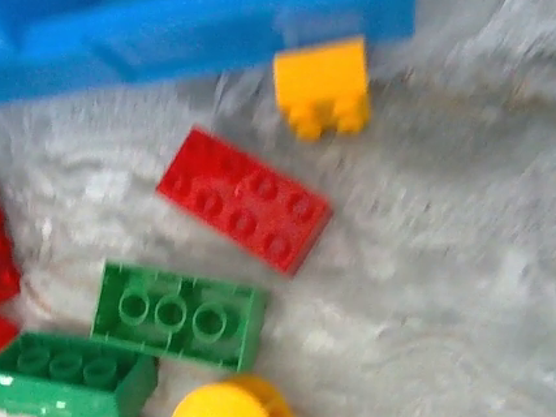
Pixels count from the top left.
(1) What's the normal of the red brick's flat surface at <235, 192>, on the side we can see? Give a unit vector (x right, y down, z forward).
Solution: (-0.23, -0.19, -0.96)
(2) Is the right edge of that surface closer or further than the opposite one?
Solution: Closer.
